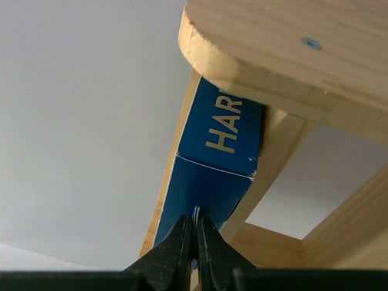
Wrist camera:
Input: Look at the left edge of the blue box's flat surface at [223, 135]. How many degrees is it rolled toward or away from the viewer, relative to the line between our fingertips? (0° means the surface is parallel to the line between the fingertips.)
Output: Toward by 10°.
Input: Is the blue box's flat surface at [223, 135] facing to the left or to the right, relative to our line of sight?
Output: Right.
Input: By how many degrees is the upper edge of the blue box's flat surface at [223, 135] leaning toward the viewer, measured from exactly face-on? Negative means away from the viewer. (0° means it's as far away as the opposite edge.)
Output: -47
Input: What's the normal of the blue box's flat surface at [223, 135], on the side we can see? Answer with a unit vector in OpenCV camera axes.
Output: (0.18, -0.69, -0.70)
